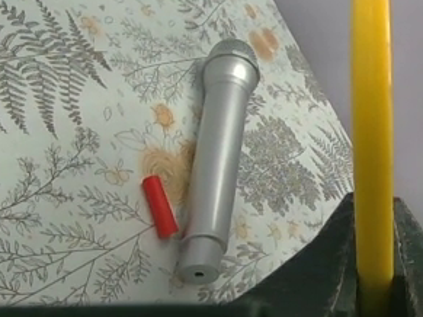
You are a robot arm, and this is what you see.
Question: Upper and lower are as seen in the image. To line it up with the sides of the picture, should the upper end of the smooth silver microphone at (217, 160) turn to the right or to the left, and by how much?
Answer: Turn it to the left by 9°

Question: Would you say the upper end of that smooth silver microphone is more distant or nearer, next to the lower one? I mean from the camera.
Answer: More distant

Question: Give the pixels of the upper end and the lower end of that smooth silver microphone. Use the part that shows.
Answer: (237, 39) and (197, 284)

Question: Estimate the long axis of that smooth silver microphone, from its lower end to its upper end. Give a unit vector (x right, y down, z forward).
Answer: x=0.12, y=-0.72, z=0.68

